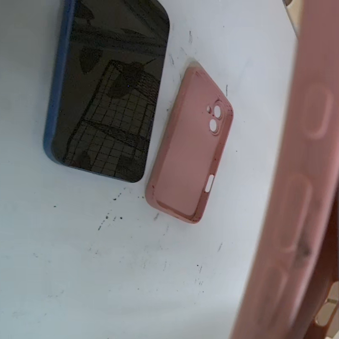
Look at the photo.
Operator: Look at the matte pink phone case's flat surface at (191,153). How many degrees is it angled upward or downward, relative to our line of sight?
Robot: down by 7°
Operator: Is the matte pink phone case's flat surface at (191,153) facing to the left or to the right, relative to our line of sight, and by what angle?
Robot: right by 50°
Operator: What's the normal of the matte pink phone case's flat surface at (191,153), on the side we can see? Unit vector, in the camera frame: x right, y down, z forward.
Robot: x=0.73, y=0.09, z=-0.68
